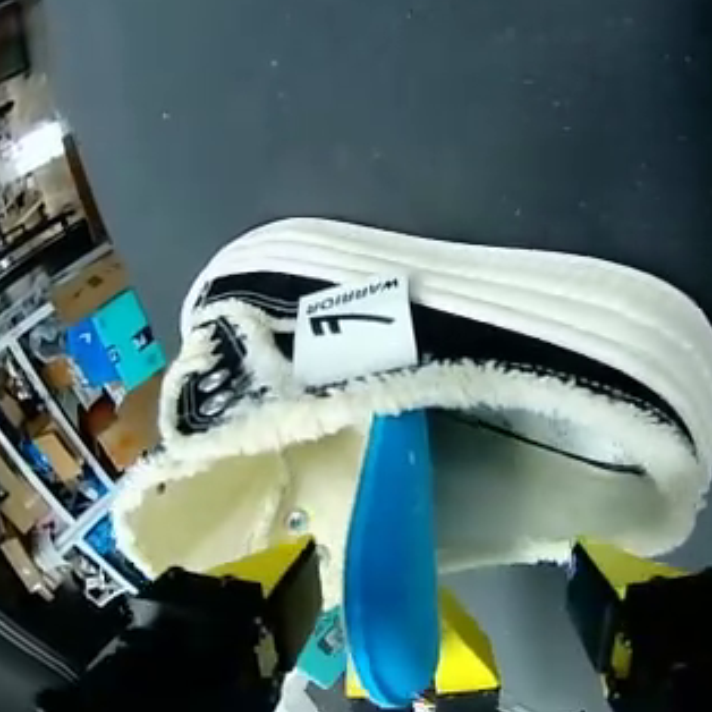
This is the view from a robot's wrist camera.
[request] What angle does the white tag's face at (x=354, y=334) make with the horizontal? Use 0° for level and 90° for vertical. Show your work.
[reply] Normal (right, down, forward): [-0.39, -0.53, -0.75]
Up: [-0.67, 0.56, -0.49]
Result: 71°.
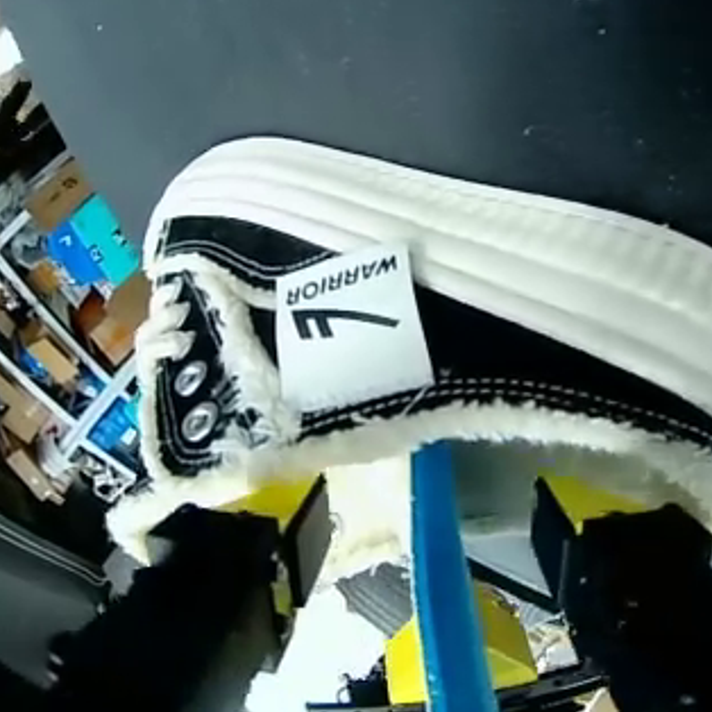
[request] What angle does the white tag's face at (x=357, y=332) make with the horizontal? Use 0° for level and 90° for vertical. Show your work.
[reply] Normal (right, down, forward): [-0.46, -0.29, -0.84]
Up: [-0.60, 0.74, -0.32]
Result: 71°.
